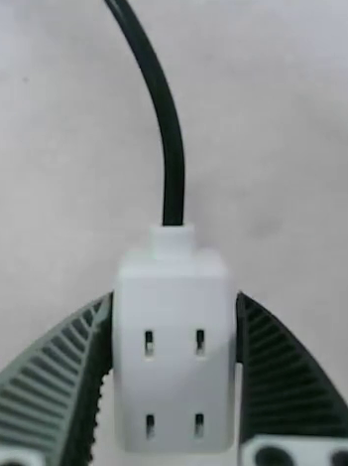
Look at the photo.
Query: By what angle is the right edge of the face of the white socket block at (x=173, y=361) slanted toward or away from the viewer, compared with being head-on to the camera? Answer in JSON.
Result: {"direction": "toward", "degrees": 3}
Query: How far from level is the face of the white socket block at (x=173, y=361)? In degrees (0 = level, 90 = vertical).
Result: 8 degrees.
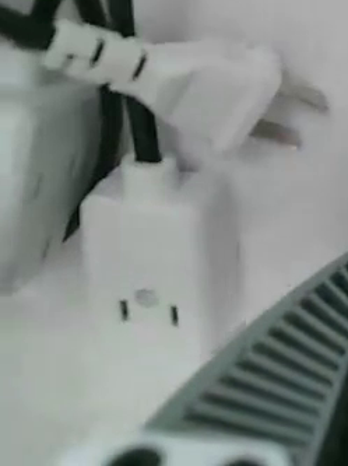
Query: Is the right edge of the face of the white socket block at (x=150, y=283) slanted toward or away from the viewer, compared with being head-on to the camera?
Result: Toward.
